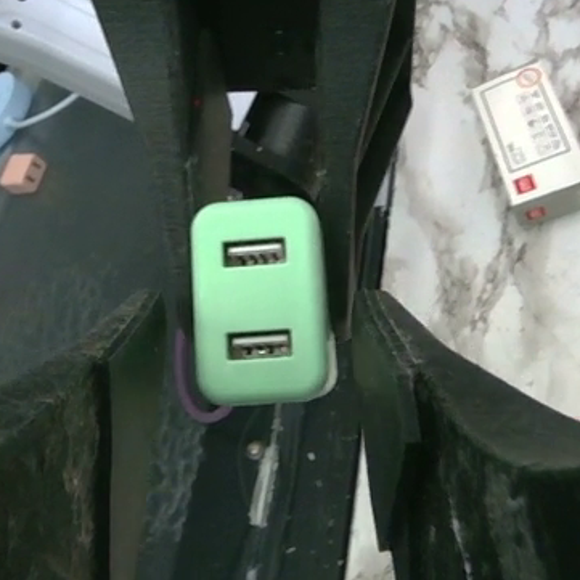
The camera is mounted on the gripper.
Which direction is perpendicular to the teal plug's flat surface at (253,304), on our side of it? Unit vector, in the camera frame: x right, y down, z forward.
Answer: (-0.06, -0.12, -0.99)
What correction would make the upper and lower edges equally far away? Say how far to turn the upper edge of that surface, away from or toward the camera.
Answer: Turn it 6 degrees toward the camera
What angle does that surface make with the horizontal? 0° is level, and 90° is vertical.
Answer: 31 degrees
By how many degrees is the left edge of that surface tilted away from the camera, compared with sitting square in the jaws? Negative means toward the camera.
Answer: 3
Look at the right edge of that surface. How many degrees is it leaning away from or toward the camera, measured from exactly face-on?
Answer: 6 degrees toward the camera
